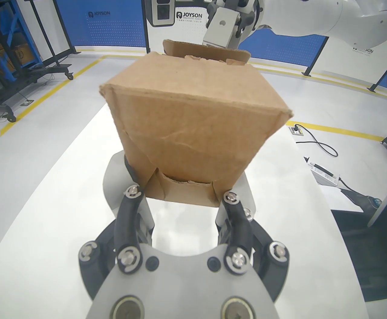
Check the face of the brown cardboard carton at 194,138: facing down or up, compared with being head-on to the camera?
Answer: down
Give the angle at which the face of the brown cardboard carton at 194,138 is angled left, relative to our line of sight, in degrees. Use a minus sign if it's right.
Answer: 4
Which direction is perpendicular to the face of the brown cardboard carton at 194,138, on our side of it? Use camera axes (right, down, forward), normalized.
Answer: [-0.06, 0.68, -0.73]
